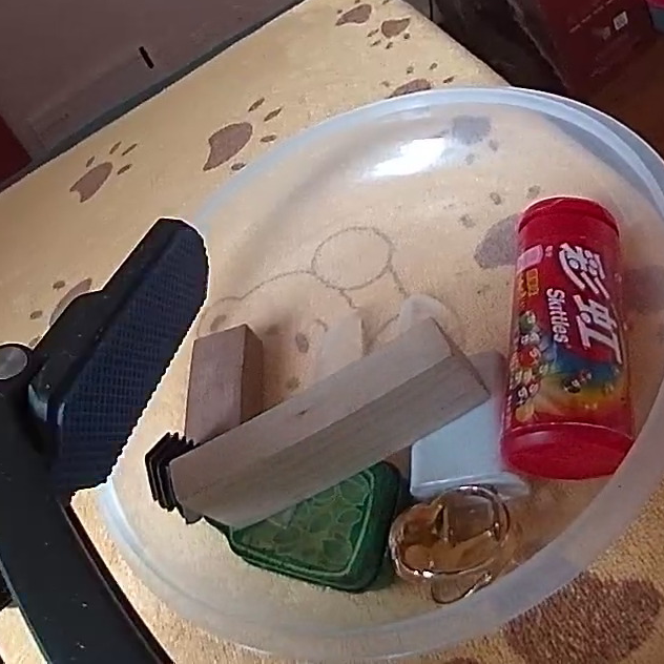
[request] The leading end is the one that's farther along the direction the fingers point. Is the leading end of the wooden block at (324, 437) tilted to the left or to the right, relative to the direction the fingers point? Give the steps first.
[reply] Ends: right (464, 354); left (180, 508)
Axis, left to right (right, down, forward): (0.82, -0.52, -0.24)
Fingers: (0.18, -0.65, 0.74)
Result: to the right
